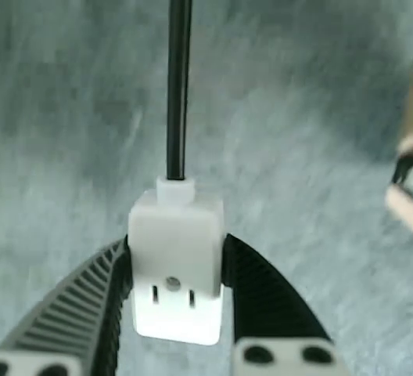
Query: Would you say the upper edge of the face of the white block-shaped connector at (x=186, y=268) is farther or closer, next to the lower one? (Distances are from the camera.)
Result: Closer.
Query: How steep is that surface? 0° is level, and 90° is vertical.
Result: 13 degrees.
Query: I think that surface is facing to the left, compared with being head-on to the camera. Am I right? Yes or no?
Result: Yes.
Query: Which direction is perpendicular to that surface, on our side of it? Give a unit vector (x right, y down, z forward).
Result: (-0.09, 0.33, -0.94)
